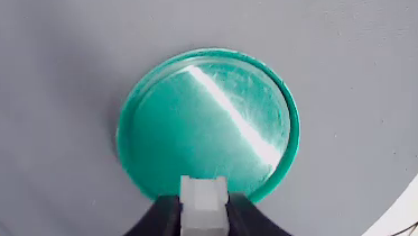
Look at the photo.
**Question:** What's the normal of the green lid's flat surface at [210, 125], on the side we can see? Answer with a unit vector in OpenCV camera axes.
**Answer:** (0.08, 0.16, -0.98)

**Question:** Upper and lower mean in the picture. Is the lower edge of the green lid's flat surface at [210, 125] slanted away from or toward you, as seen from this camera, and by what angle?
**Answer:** 11° away.

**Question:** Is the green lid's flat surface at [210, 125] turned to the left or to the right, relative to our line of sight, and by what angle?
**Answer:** 5° right.

